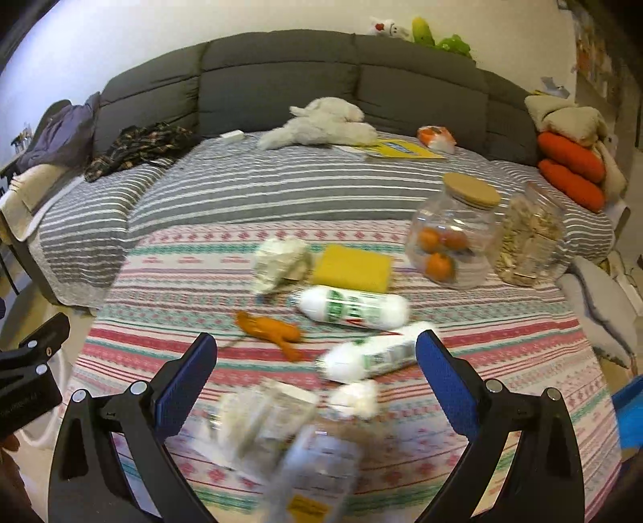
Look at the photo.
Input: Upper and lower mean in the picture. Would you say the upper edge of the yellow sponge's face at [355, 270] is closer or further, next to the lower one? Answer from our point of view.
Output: Further.
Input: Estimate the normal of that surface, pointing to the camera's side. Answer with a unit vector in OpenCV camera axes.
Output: (-0.02, -0.72, -0.70)
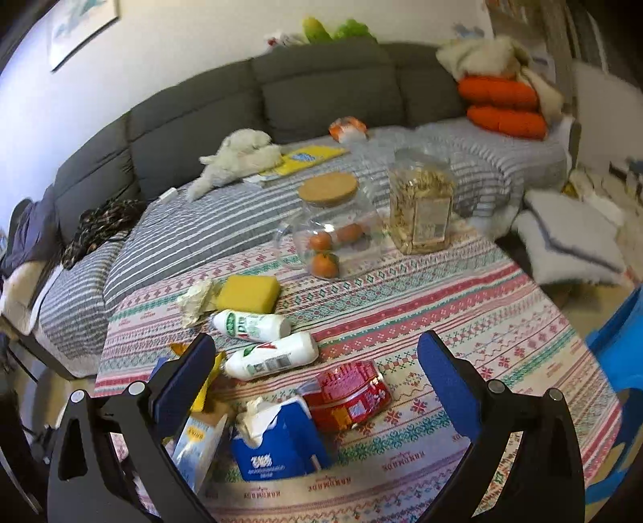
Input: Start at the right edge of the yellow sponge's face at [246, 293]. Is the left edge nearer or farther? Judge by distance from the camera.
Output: Farther.
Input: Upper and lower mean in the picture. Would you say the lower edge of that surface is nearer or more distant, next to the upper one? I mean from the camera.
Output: Nearer.
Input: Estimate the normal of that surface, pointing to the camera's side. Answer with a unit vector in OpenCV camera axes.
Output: (-0.21, -0.70, -0.69)
